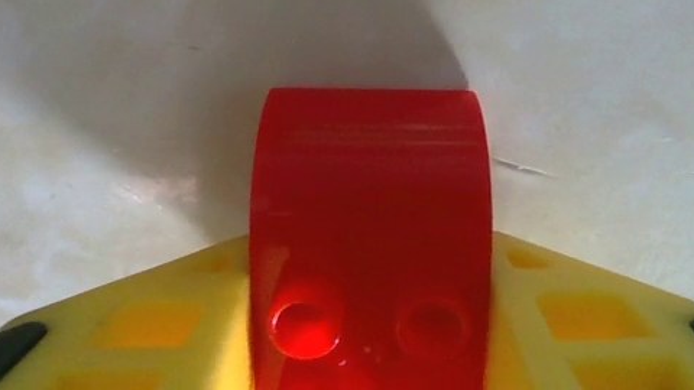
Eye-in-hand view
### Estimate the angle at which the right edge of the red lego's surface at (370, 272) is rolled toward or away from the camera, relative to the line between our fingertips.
2° toward

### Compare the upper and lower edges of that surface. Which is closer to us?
upper

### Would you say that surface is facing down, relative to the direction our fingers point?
no

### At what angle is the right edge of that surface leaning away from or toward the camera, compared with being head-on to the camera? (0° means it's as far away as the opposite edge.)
1° toward

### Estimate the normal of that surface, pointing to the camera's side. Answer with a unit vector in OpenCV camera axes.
(-0.05, 0.22, -0.97)

